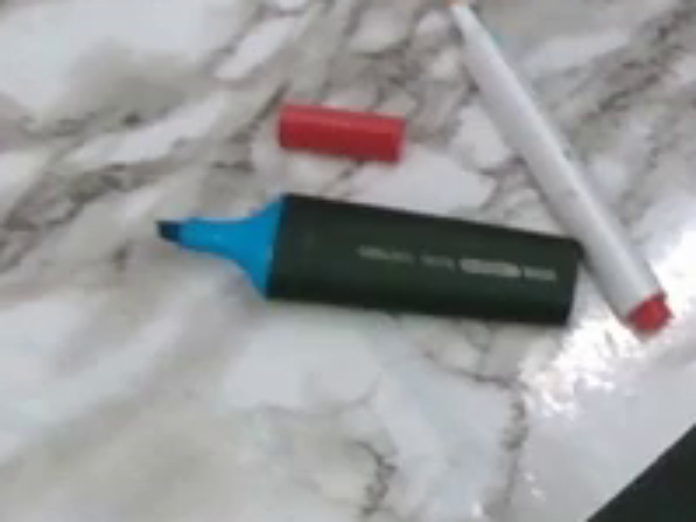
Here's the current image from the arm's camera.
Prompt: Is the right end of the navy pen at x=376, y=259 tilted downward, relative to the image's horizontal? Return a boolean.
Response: True

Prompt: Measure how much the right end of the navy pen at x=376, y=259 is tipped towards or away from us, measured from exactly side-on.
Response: 3 degrees towards us

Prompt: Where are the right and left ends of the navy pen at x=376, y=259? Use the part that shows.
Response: x=575, y=287 and x=158, y=228

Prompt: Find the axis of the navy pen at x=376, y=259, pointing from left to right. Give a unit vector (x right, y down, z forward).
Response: (0.98, 0.16, -0.07)

